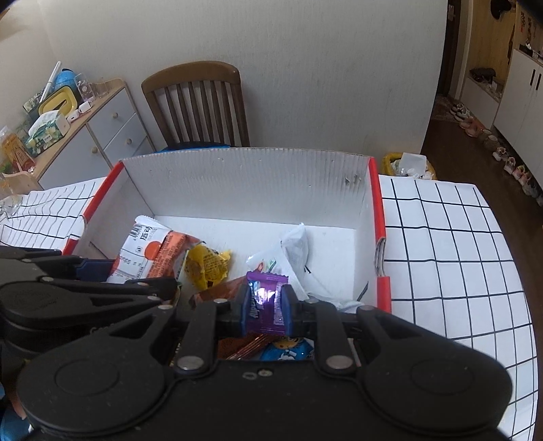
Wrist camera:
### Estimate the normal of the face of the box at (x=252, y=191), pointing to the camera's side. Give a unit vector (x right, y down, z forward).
(-0.17, 0.76, -0.63)

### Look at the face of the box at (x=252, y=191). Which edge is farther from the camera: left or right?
Left.

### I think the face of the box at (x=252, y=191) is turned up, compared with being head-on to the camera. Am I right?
No.

